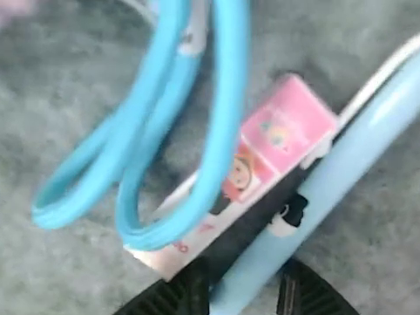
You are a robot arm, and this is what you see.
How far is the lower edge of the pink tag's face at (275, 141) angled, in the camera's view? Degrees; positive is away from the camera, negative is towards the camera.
11
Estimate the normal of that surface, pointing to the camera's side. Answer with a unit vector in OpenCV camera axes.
[-0.14, 0.23, -0.96]
